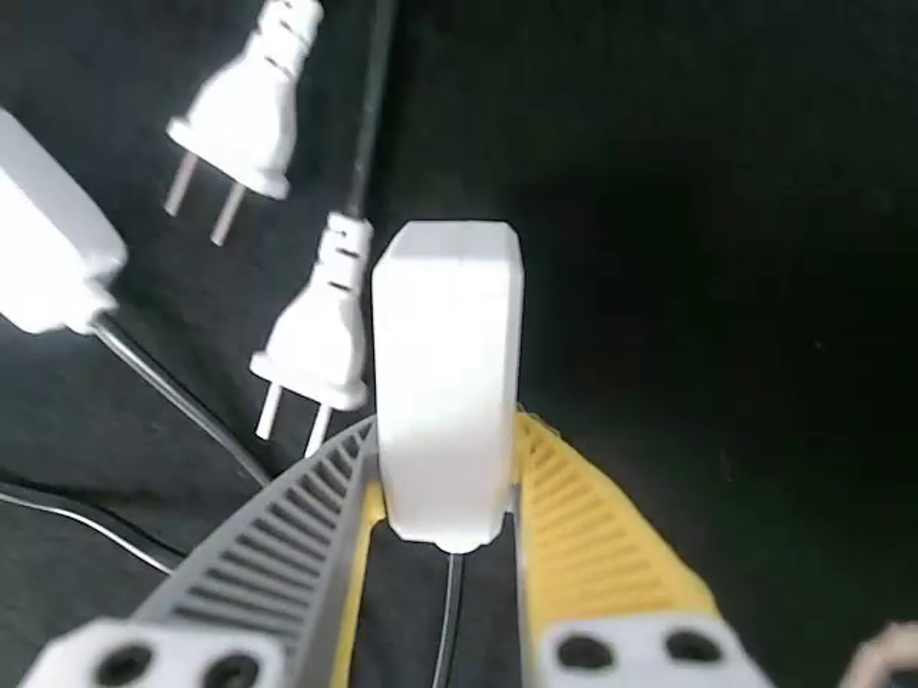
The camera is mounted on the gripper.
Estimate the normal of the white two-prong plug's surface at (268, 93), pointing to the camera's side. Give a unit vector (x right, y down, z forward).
[0.19, 0.18, -0.97]
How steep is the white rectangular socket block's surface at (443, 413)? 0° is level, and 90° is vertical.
18°
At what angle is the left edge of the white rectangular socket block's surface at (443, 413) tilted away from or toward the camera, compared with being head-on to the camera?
7° away
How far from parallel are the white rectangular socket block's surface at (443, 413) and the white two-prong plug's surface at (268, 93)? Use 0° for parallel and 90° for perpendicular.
22°
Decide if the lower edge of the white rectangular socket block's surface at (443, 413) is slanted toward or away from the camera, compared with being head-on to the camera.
away
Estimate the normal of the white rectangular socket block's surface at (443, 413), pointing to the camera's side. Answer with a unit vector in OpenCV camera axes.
[-0.09, 0.44, -0.89]
